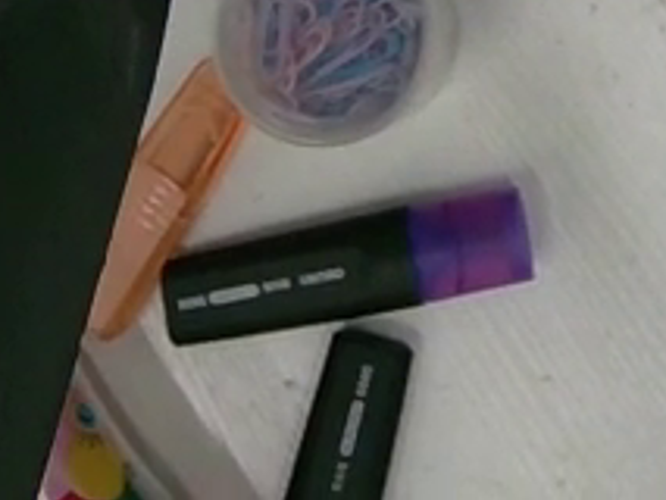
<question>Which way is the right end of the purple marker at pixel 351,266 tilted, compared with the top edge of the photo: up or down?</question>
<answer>up</answer>
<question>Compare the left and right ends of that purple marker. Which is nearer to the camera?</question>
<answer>right</answer>
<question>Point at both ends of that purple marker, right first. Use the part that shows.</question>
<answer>528,226 and 164,308</answer>
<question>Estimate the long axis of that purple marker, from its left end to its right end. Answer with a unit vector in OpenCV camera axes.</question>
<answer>x=0.95, y=-0.18, z=-0.27</answer>
